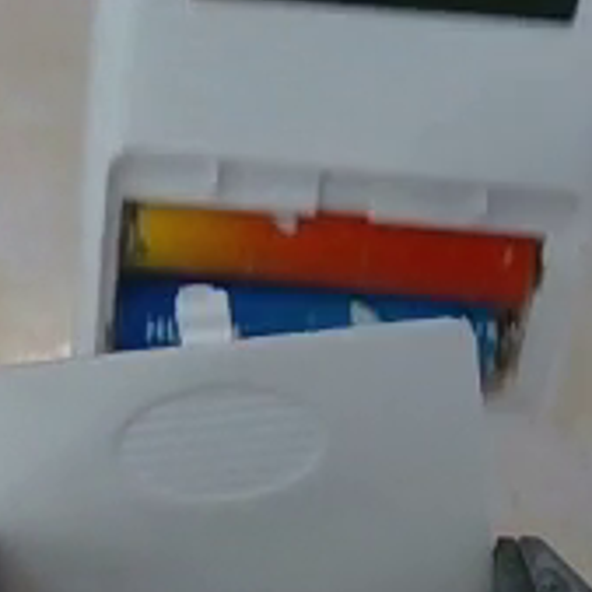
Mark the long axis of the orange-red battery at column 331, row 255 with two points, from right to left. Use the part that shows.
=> column 538, row 271 and column 125, row 238
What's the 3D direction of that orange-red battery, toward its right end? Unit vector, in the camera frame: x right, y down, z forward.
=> [0.99, 0.08, 0.07]
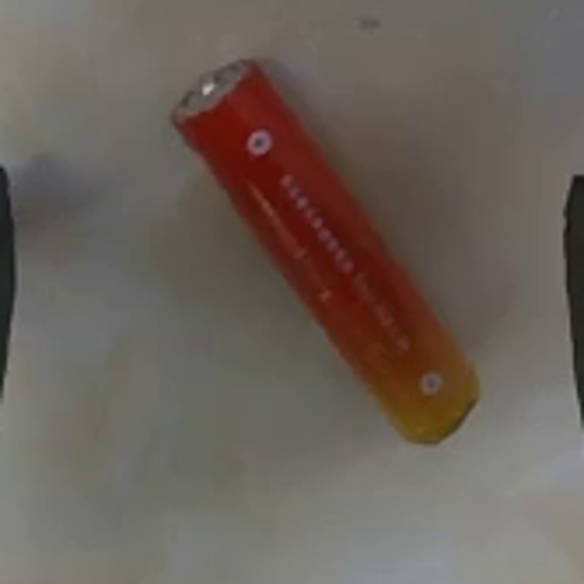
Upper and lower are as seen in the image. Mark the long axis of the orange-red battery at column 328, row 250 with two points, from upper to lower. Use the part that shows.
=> column 206, row 77 and column 455, row 429
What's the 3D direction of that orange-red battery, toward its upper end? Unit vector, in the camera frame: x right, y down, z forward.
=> [-0.56, -0.76, -0.34]
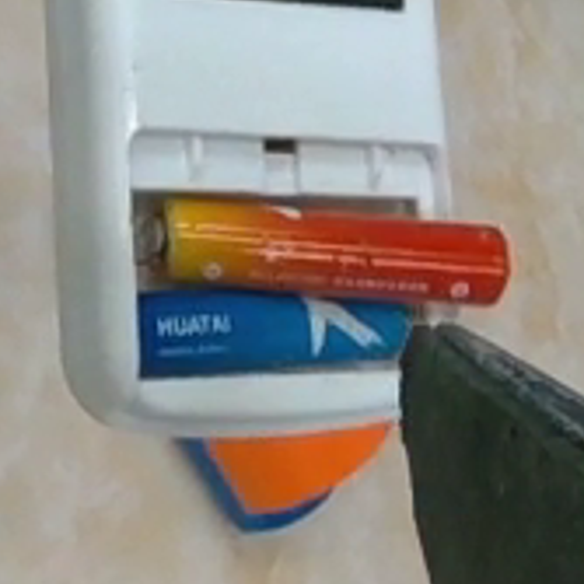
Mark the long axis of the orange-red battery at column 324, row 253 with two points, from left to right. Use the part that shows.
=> column 148, row 238 and column 509, row 268
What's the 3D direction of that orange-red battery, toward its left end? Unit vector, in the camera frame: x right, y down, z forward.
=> [-0.90, -0.06, -0.43]
